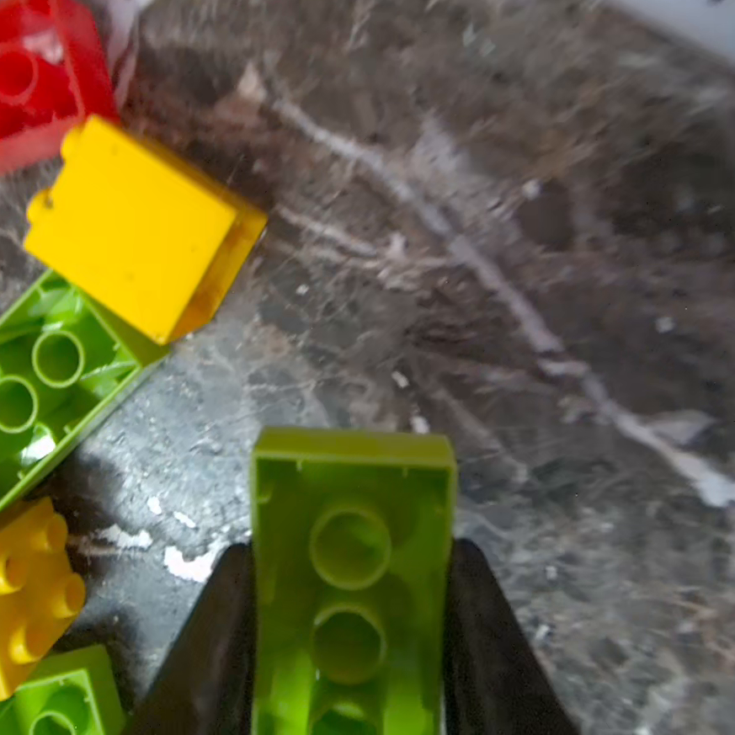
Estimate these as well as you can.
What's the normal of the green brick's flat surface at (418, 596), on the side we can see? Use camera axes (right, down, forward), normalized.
x=-0.02, y=0.22, z=-0.97
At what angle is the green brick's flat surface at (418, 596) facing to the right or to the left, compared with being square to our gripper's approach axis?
4 degrees to the left
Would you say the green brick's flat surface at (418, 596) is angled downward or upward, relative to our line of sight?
Downward
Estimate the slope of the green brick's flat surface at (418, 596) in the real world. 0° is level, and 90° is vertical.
1 degree
